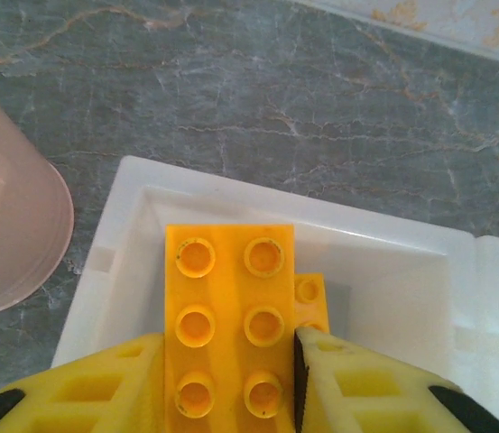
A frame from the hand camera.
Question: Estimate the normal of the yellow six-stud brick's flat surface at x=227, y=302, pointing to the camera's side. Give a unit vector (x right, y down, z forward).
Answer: (0.06, -0.13, -0.99)

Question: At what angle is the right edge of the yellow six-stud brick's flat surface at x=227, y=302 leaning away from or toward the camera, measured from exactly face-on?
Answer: 0°

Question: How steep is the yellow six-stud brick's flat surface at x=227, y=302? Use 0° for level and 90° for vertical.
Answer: 11°

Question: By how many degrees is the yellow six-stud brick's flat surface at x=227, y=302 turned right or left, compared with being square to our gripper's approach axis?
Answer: 2° right

